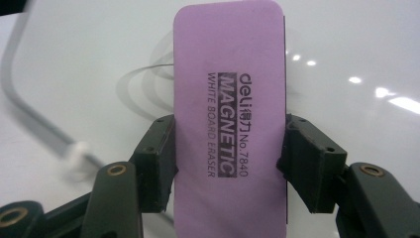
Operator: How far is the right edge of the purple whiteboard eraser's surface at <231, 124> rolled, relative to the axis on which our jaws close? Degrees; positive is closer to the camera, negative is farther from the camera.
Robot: 6
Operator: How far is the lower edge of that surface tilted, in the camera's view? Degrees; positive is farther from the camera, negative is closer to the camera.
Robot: 7
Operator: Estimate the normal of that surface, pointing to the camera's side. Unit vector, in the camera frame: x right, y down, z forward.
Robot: x=-0.10, y=0.10, z=-0.99
